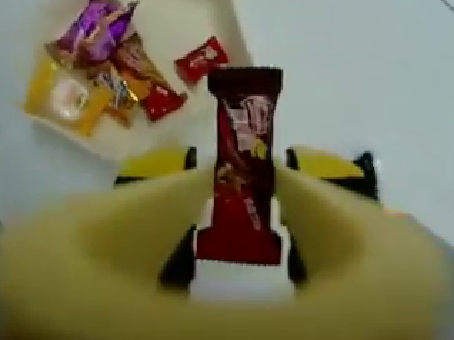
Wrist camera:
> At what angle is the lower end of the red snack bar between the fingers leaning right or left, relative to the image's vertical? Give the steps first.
Ends: lower (239, 264); upper (249, 67)
Result: left by 3 degrees
